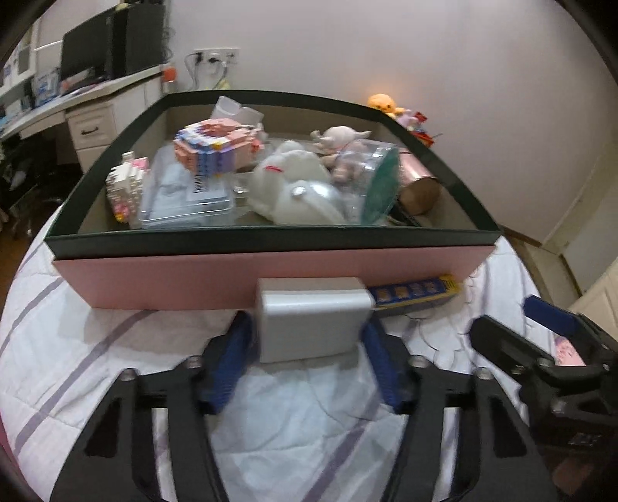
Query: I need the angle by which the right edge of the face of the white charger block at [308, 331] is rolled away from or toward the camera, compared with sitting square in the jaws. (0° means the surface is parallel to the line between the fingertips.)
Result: away from the camera by 13 degrees
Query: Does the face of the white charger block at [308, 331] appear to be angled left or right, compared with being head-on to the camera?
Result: right
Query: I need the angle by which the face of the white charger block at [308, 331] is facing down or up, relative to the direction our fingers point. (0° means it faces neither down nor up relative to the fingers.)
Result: down by 15 degrees
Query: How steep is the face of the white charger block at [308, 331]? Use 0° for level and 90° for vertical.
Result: 67 degrees
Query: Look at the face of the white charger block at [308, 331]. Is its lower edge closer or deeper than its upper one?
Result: deeper
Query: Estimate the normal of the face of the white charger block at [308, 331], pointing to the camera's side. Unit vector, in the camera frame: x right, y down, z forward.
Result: [0.25, 0.48, -0.84]
